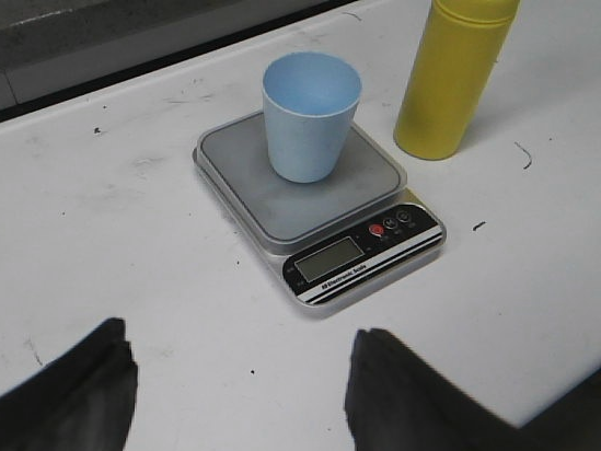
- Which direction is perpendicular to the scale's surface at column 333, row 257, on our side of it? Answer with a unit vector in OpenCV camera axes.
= [0.15, -0.55, -0.82]
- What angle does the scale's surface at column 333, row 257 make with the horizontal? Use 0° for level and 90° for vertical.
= 6°
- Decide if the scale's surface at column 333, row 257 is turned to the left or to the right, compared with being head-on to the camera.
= right
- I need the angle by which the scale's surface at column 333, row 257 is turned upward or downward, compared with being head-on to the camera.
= 31° up
